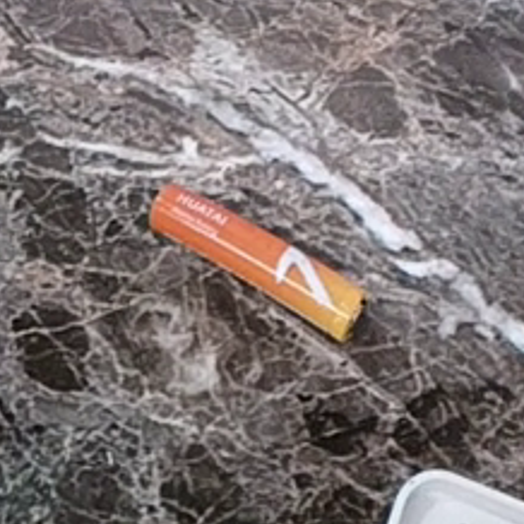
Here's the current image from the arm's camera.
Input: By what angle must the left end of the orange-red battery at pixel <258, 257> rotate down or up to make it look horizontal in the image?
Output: Turn it down by 30°
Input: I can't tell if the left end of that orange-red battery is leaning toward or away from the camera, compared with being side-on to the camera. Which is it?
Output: Away from the camera
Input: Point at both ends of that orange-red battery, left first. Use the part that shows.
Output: <155, 201> and <358, 318>
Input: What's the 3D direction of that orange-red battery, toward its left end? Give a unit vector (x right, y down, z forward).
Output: (-0.85, -0.46, 0.26)
